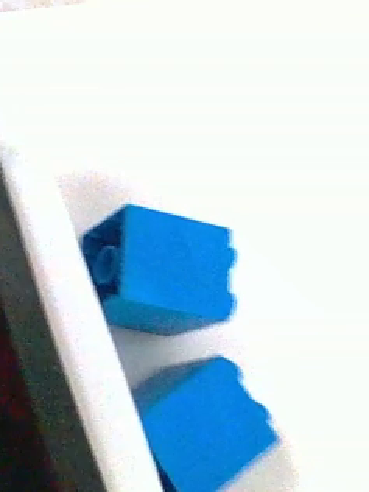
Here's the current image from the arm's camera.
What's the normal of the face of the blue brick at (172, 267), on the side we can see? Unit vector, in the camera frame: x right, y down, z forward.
x=0.57, y=-0.28, z=-0.77

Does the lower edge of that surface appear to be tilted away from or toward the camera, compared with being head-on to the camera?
Toward.

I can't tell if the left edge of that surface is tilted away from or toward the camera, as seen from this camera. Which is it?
Toward.

